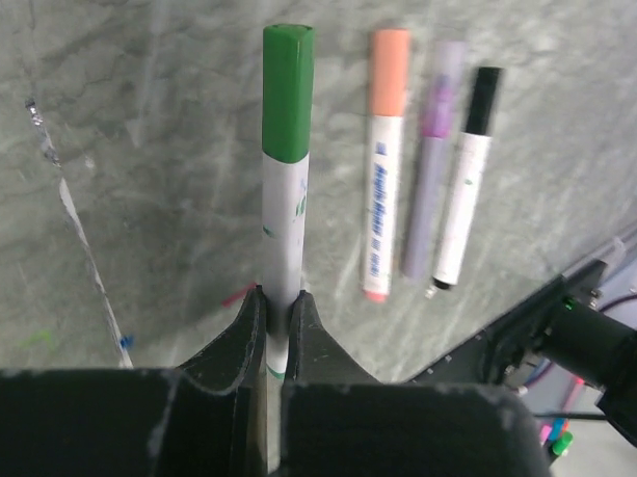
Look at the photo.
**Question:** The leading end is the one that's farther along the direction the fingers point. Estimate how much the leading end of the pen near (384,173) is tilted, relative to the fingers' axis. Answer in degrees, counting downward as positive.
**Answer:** -71

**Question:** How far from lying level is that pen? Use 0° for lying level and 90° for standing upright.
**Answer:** 0 degrees

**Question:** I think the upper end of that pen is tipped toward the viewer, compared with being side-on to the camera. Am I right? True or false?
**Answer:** True

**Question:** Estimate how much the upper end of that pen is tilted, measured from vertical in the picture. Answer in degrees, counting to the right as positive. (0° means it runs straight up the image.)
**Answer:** 4

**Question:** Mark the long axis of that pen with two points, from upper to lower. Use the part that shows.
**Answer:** (393,29) and (375,301)

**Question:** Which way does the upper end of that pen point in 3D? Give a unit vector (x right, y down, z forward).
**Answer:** [-0.02, -0.87, -0.49]

